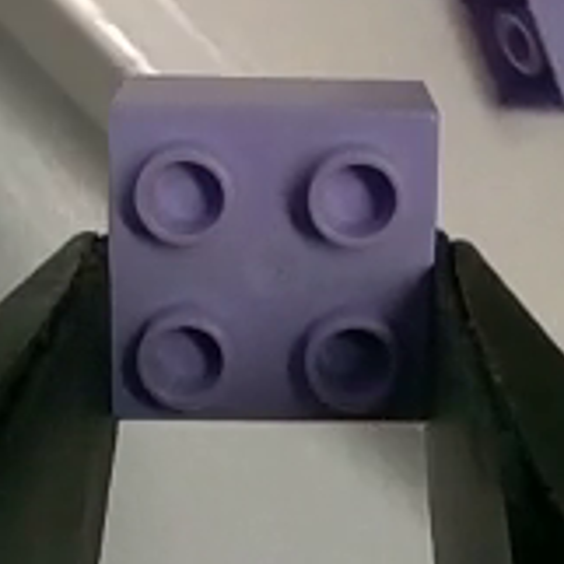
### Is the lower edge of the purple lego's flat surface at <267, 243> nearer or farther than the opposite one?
Farther

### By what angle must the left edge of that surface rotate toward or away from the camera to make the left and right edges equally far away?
0 degrees

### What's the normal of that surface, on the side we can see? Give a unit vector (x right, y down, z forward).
x=0.02, y=0.20, z=-0.98

